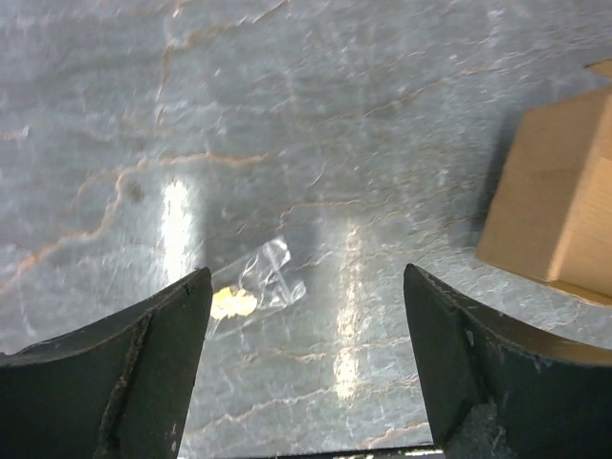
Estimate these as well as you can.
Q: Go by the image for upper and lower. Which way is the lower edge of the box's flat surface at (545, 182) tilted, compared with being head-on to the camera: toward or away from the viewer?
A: Toward the viewer
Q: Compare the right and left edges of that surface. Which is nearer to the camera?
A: The right edge
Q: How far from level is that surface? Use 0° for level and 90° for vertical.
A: 86°
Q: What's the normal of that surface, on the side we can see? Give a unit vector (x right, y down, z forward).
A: [-0.94, -0.25, -0.24]
